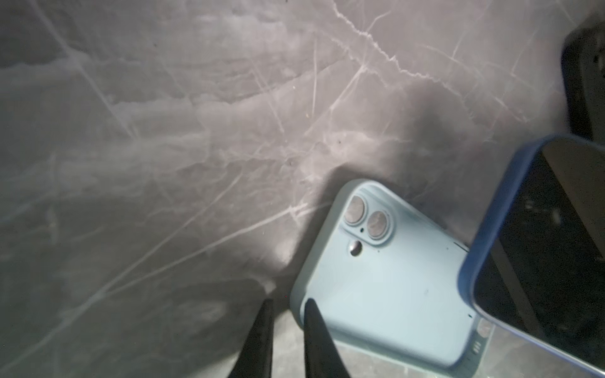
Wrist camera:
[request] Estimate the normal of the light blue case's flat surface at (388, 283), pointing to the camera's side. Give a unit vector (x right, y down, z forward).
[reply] (0.38, 0.06, -0.92)
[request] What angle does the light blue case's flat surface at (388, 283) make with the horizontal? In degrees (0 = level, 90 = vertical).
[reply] 0°.
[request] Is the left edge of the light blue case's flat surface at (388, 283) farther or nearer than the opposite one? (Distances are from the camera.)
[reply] Nearer.
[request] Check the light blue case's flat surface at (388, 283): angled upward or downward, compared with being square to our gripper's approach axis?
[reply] Upward.
